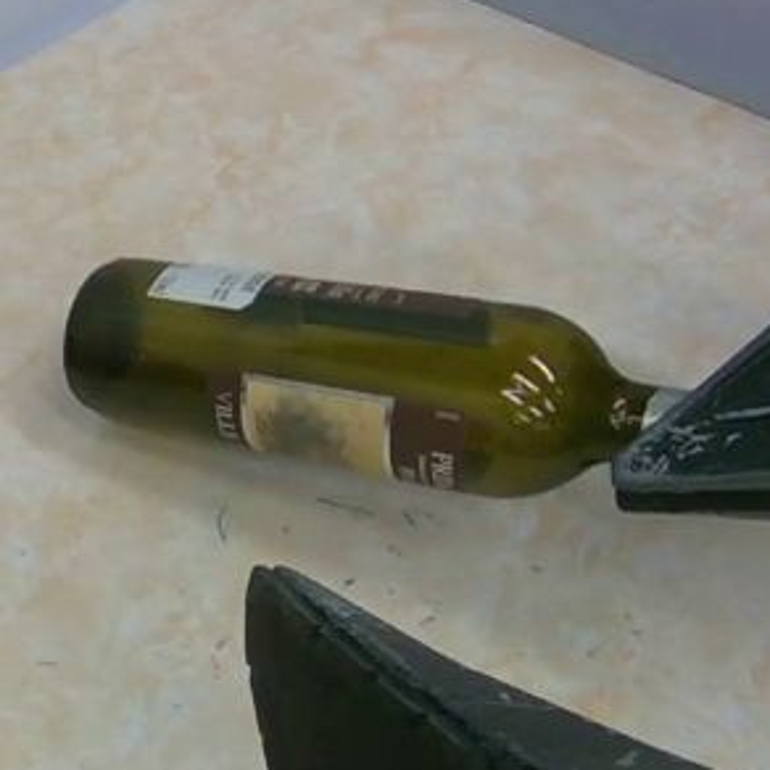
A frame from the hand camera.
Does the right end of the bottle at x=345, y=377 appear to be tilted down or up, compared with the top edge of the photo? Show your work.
Ends: right x=670, y=437; left x=67, y=325
Result: down
